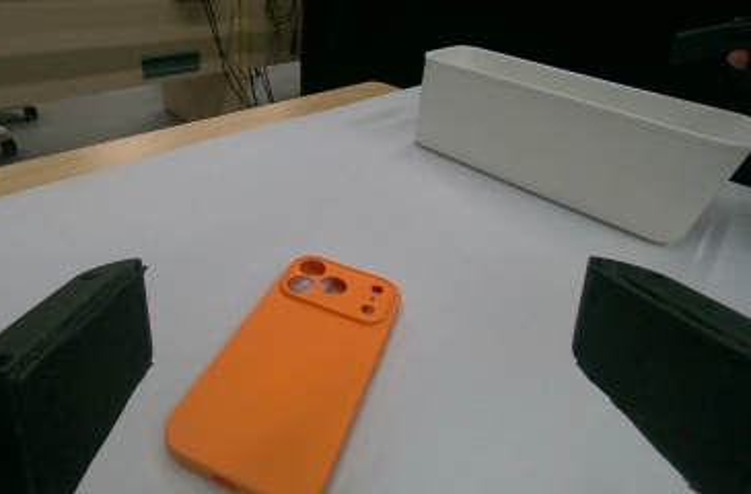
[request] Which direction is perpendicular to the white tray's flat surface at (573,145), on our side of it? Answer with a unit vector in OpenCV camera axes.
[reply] x=-0.62, y=0.41, z=-0.67
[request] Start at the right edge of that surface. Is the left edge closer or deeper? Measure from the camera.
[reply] Deeper.
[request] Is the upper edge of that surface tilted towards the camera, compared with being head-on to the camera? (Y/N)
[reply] Y
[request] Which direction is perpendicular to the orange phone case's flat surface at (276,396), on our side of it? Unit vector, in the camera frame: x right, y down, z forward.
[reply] x=0.16, y=-0.80, z=-0.58
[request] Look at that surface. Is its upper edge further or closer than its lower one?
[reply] Further.
